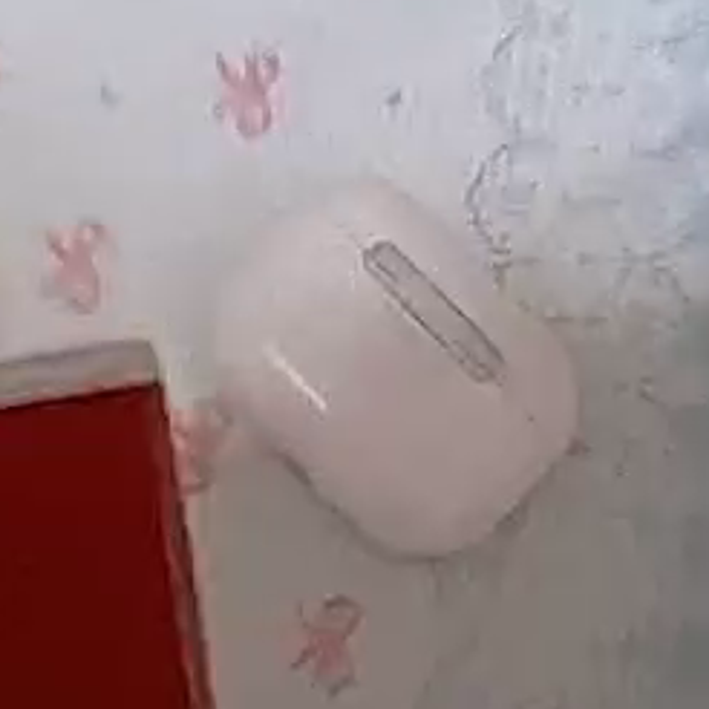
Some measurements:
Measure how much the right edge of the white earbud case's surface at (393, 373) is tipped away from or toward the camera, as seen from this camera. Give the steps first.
Normal (right, down, forward): x=0.09, y=-0.26, z=-0.96
Result: 7 deg away from the camera

